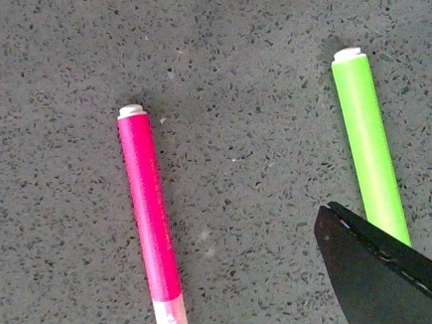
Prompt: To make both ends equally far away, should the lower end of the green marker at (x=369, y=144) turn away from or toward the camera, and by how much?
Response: Turn it 7° toward the camera.

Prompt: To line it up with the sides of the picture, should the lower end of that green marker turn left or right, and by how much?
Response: Turn it 13° left.

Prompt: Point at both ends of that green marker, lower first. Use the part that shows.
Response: (x=392, y=246) and (x=347, y=48)

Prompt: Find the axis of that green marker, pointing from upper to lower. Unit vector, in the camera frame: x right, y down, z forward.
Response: [0.19, 0.98, 0.10]

